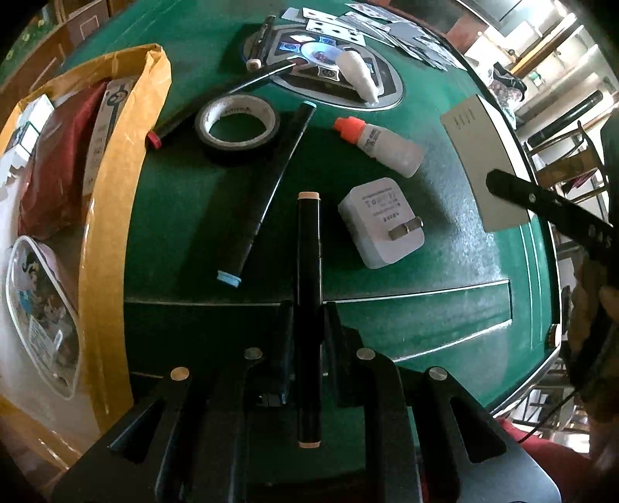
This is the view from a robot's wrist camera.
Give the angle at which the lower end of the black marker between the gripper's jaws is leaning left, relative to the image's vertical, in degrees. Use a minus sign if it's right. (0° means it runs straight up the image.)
0
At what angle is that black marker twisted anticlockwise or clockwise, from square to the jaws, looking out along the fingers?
0 deg
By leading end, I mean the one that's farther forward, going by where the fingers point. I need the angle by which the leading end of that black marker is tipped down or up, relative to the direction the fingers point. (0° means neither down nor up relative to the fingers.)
62 deg up
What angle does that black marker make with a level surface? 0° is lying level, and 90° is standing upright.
0 deg
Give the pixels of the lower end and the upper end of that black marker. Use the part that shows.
(309, 447) and (309, 192)
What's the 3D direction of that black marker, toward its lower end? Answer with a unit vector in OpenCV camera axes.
[0.00, 0.97, -0.22]
